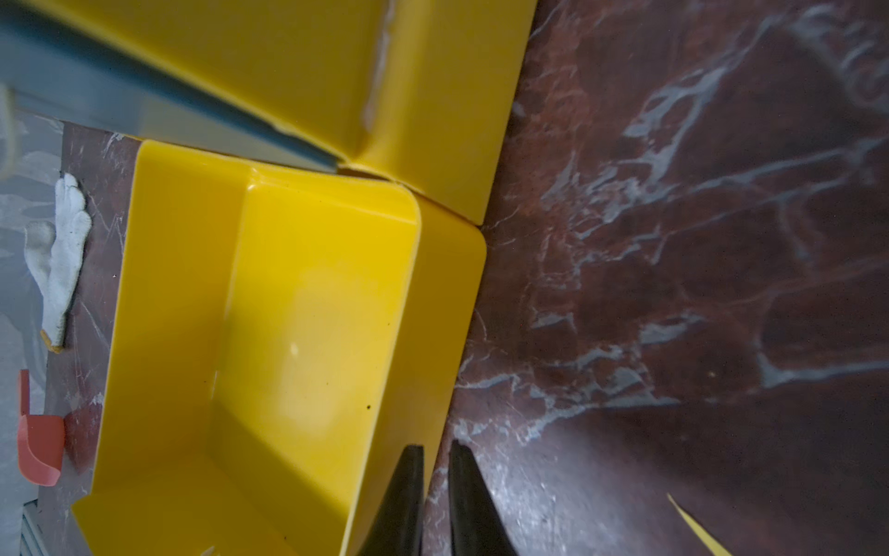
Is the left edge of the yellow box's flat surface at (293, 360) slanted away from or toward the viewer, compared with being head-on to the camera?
away
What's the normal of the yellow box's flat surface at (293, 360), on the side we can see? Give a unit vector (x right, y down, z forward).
x=-0.47, y=-0.02, z=-0.88
